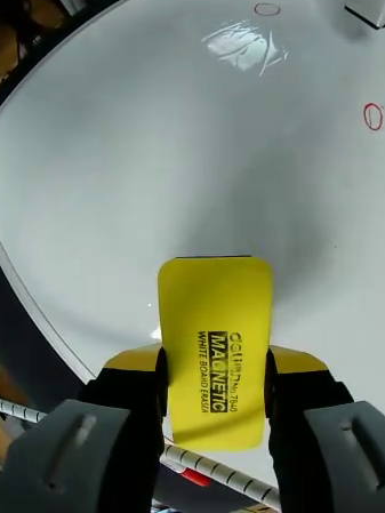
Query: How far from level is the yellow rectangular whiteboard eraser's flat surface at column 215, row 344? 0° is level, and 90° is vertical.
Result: 5 degrees.
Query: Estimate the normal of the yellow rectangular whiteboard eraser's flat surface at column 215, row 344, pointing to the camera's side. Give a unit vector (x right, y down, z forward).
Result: x=-0.14, y=-0.02, z=-0.99
